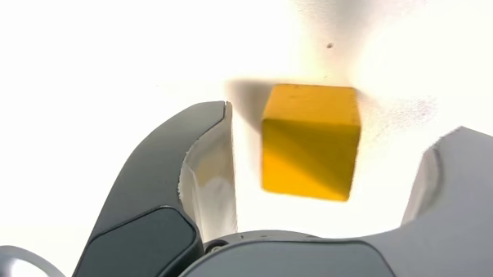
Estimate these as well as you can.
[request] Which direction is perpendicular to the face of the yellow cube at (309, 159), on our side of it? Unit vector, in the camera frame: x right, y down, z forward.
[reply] x=-0.24, y=0.46, z=-0.86
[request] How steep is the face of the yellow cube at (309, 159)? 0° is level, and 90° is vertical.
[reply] 4°.
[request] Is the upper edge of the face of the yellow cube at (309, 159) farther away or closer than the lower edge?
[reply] Closer.
